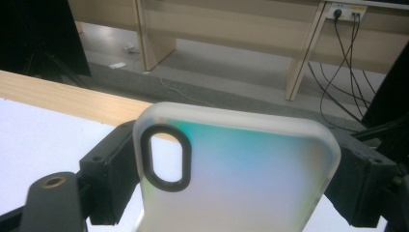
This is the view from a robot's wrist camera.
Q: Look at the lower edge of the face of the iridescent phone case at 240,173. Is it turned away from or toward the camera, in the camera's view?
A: away
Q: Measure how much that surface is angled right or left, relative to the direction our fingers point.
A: 6 deg left
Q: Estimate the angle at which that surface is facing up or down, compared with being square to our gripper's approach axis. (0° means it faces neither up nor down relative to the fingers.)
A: 8 deg down
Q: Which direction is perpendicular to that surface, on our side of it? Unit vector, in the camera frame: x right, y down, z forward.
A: (-0.10, 0.44, -0.89)
